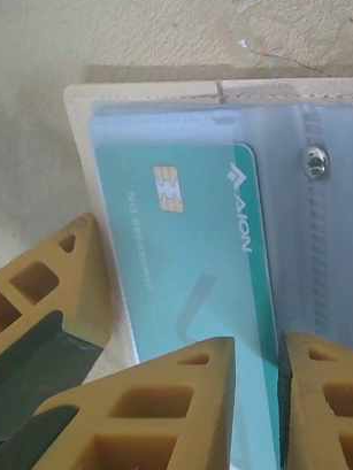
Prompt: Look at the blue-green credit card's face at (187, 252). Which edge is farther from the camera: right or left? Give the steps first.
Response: Normal (right, down, forward): x=-0.74, y=0.34, z=-0.57
Result: The left edge.

